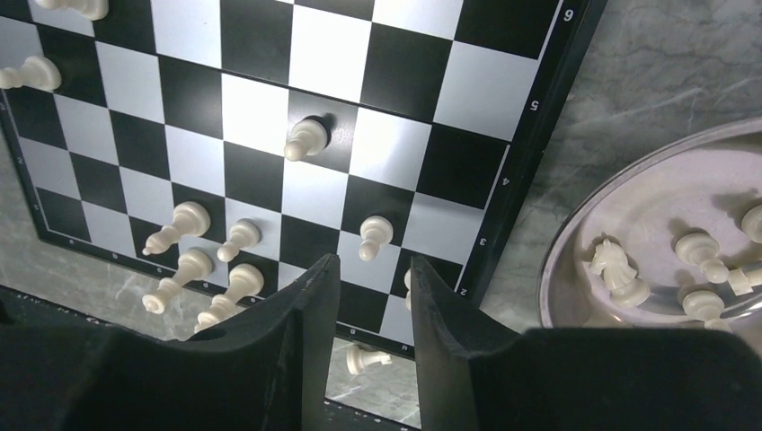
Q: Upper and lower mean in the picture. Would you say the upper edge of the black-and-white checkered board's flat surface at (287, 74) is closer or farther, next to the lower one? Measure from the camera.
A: Closer.
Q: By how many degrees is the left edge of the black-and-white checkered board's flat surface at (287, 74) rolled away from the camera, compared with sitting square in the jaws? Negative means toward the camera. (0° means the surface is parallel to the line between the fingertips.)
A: 12
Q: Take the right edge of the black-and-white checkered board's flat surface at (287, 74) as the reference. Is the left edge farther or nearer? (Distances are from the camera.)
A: Farther.
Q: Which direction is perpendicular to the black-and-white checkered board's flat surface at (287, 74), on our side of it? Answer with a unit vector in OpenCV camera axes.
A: x=-0.23, y=0.48, z=-0.85
